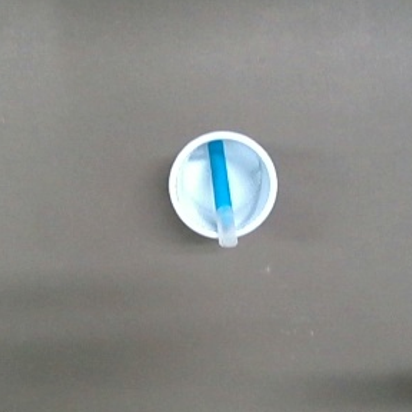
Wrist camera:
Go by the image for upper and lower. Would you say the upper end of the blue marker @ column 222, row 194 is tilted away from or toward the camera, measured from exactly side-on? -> away from the camera
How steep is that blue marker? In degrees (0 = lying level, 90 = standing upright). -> 44°
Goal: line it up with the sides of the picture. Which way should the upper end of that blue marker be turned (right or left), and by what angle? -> turn it right by 7°
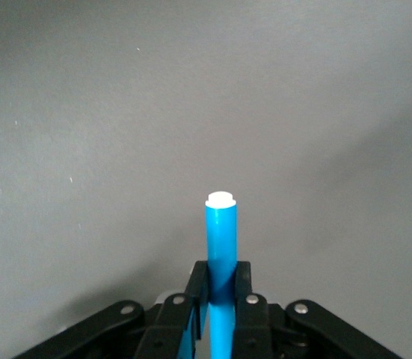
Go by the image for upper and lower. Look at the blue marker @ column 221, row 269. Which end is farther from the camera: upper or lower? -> the lower end
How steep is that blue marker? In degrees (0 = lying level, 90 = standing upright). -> 1°
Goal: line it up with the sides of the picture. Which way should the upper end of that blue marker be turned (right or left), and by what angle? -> turn it right by 1°
